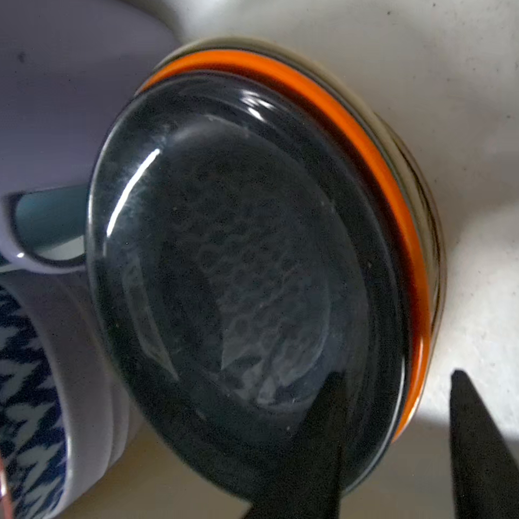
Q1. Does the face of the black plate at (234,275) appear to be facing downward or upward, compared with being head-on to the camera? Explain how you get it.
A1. Normal (right, down, forward): x=-0.61, y=0.26, z=-0.75
Result: downward

